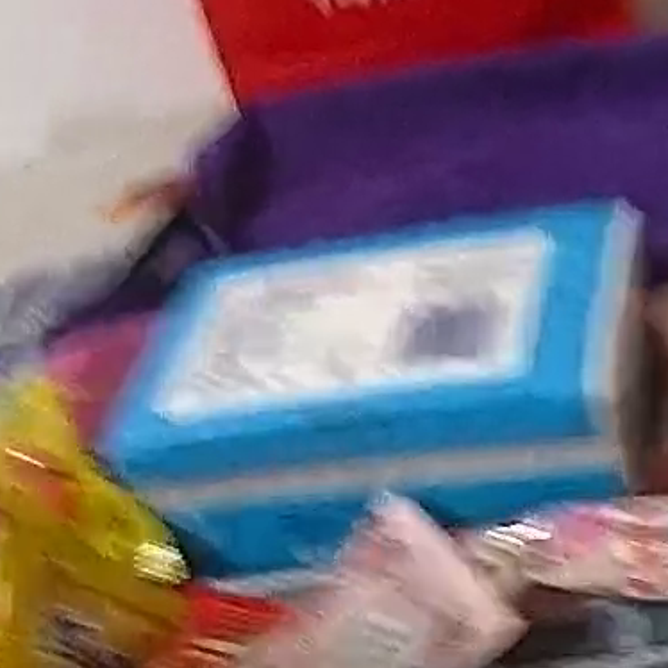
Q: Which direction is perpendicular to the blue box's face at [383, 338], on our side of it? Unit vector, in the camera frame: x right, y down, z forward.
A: x=-0.36, y=-0.76, z=-0.54
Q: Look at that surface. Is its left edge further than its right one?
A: yep
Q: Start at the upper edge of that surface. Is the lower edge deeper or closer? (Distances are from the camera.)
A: closer
